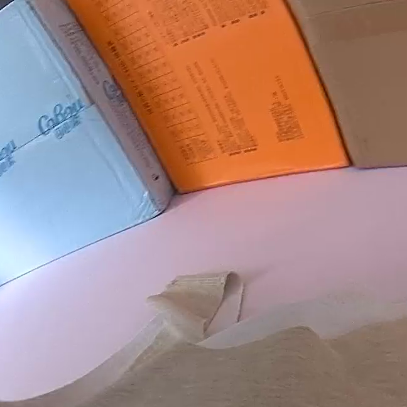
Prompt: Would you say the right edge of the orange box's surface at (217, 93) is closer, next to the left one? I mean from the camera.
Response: yep

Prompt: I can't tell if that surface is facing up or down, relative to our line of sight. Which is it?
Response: down

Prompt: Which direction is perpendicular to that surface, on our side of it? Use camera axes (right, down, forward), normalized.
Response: [-0.46, 0.49, -0.74]

